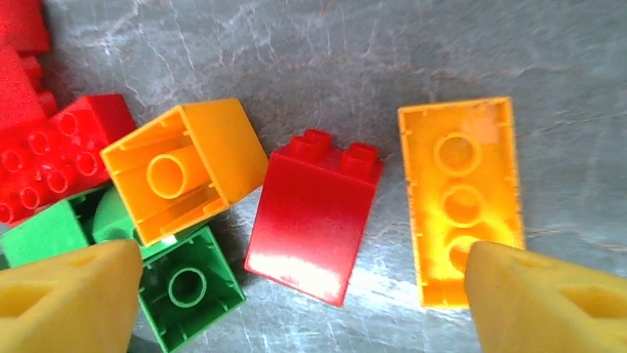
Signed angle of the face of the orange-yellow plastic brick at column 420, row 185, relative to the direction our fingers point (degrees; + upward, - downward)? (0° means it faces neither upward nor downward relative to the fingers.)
23

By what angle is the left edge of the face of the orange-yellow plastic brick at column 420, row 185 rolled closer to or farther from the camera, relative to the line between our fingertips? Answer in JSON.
{"direction": "farther", "degrees": 15}

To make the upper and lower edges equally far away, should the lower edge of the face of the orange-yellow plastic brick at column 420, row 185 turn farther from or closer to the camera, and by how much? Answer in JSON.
{"turn": "closer", "degrees": 13}

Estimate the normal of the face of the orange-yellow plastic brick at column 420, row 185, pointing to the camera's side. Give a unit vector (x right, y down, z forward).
x=-0.23, y=0.21, z=-0.95

